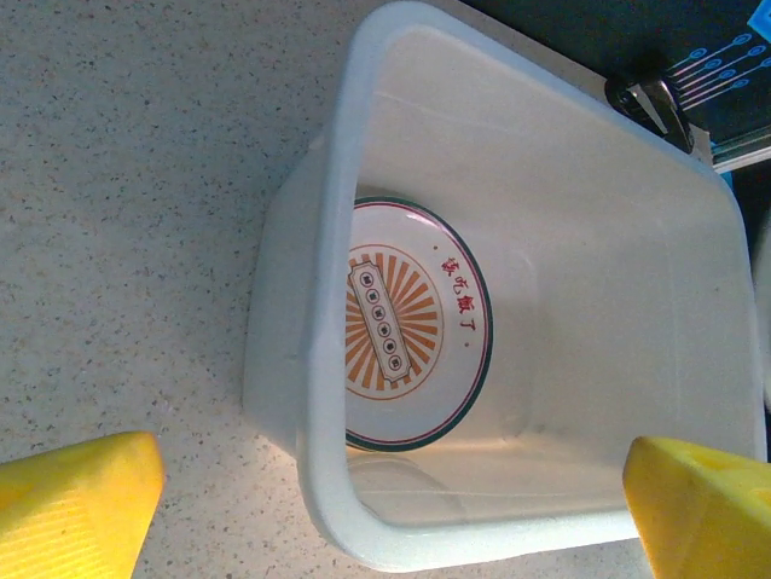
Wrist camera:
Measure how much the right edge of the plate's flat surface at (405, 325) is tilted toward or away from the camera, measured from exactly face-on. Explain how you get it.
Normal (right, down, forward): x=0.49, y=-0.14, z=-0.86
Result: 32° away
